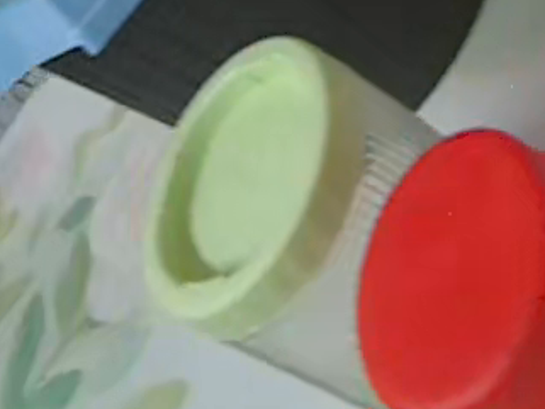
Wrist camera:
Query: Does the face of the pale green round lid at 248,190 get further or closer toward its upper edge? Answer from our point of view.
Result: Further.
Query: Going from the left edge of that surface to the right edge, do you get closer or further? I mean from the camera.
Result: Closer.
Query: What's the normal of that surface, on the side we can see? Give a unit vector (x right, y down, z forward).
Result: (-0.75, -0.33, -0.57)
